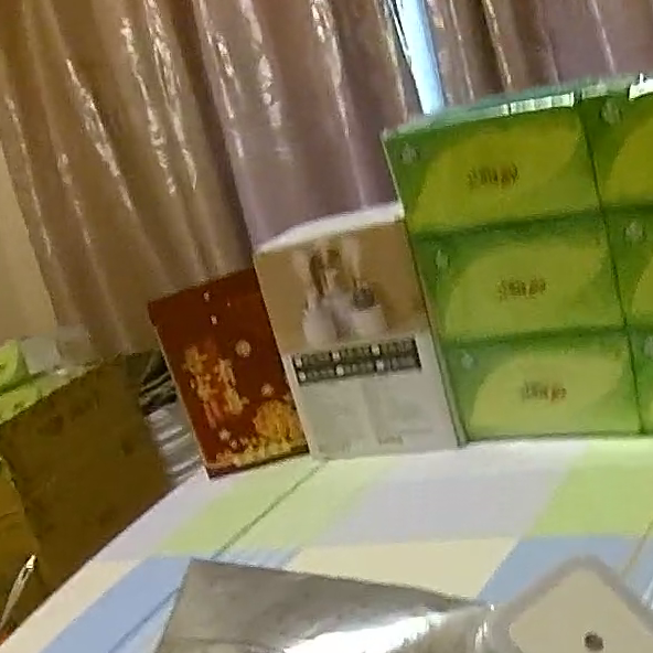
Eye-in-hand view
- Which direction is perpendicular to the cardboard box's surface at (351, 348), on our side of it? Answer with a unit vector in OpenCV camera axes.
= (-0.50, 0.27, -0.82)
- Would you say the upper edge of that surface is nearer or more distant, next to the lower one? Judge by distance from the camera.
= Nearer
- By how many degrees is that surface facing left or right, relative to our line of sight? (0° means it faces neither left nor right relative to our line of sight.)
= 30° left
